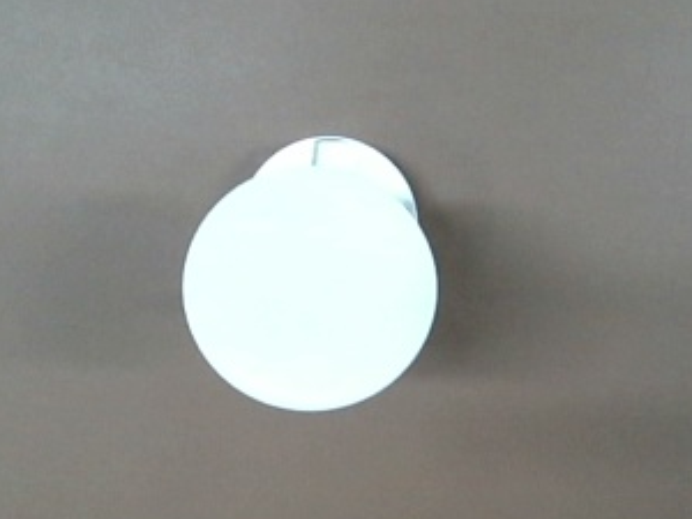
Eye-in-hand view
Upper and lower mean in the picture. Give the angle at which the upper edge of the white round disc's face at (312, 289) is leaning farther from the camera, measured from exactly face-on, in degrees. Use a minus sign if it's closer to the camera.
6
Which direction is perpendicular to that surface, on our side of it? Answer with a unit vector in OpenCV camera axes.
(0.02, -0.15, -0.99)
